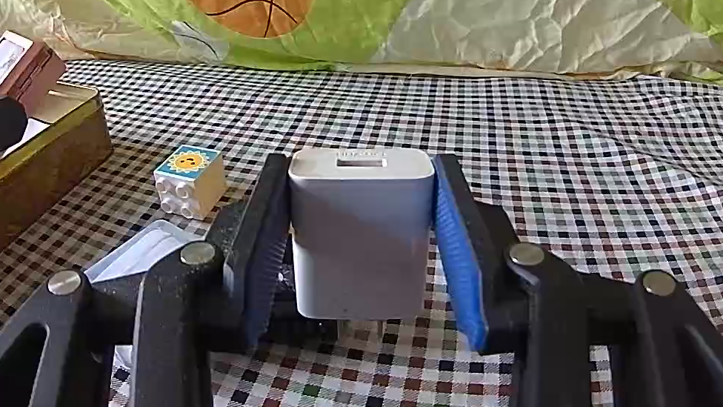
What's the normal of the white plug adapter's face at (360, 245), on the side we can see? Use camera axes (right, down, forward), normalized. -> (0.00, 0.46, -0.89)
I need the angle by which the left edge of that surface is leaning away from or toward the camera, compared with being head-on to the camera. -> 0 degrees
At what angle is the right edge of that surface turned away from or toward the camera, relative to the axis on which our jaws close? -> Toward the camera by 1 degree
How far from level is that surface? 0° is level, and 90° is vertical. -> 80 degrees
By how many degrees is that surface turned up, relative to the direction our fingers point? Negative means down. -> 7
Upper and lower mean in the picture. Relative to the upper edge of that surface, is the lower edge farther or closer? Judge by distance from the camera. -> Farther
